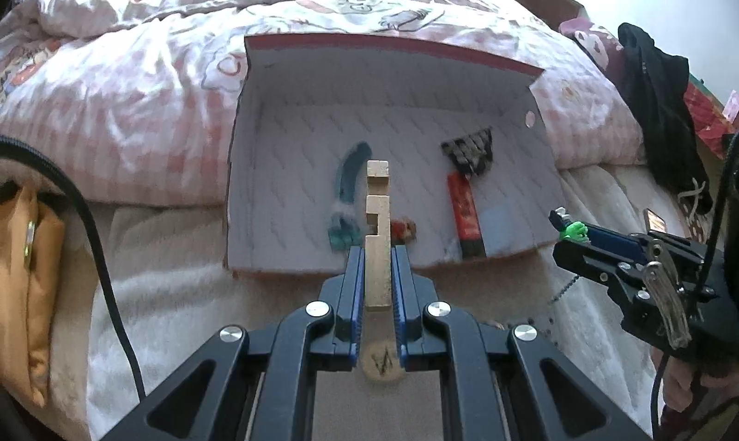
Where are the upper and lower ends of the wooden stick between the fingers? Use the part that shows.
column 378, row 160 and column 377, row 310
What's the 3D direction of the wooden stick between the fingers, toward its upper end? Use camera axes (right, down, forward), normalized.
(0.02, -0.82, 0.57)
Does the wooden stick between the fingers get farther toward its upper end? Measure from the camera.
Yes
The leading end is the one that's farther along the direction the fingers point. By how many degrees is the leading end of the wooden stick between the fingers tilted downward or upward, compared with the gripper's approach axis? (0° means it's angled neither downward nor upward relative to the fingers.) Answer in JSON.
{"direction": "up", "degrees": 32}
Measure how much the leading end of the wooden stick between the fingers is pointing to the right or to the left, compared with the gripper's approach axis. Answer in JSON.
{"direction": "right", "degrees": 1}
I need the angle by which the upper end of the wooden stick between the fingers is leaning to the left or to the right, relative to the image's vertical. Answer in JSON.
{"direction": "none", "degrees": 0}
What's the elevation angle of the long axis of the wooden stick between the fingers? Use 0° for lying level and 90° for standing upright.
2°
